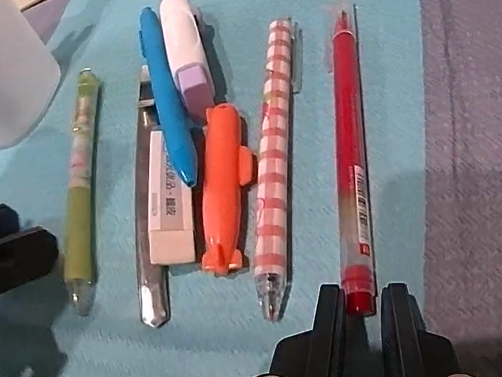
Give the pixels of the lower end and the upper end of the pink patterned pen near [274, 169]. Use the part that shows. [272, 320] and [282, 18]
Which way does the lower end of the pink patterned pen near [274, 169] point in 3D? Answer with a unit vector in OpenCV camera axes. [-0.05, 0.86, -0.51]
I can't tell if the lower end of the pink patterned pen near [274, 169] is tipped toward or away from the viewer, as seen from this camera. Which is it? toward the viewer
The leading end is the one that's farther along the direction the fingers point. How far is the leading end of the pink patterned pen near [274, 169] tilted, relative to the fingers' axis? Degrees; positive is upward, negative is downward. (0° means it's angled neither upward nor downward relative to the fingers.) 43
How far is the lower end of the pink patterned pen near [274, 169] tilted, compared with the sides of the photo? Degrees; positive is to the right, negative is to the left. -2
